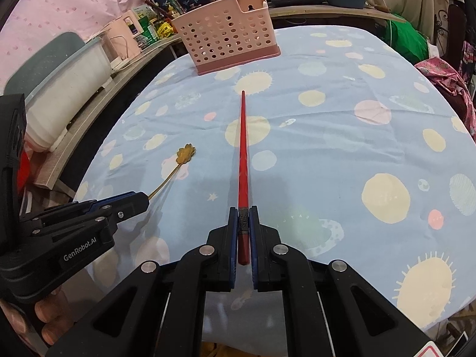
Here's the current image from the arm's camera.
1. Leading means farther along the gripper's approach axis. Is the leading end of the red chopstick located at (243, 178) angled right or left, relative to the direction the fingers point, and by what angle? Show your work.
Ends: upper (243, 91); lower (243, 265)
Axis, lower to upper (right, down, forward): (0.02, -0.73, 0.69)
Fingers: (0.03, -0.31, 0.95)
Result: 0 deg.
